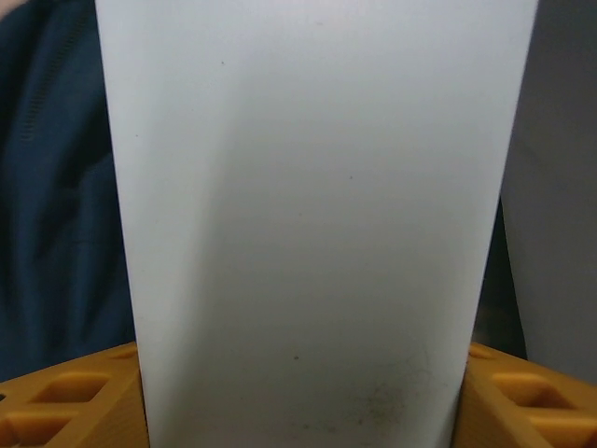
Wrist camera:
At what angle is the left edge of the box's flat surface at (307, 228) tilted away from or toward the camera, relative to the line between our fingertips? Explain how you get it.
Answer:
Normal (right, down, forward): [-0.03, 0.26, -0.96]
Line between the fingertips: [1.00, 0.00, -0.01]
Result: Away by 1°.
